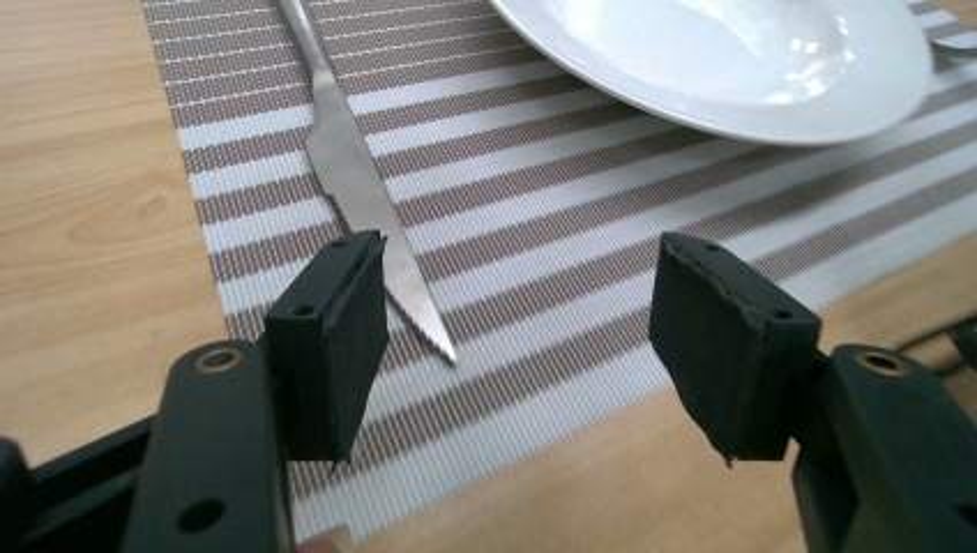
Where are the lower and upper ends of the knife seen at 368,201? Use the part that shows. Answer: 441,371 and 281,0
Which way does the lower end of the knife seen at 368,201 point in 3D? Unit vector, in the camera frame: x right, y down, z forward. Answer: (0.42, 0.81, -0.41)
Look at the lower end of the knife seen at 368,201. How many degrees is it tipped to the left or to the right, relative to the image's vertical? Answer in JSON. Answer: {"direction": "right", "degrees": 23}
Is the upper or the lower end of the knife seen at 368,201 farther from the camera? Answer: The upper end.
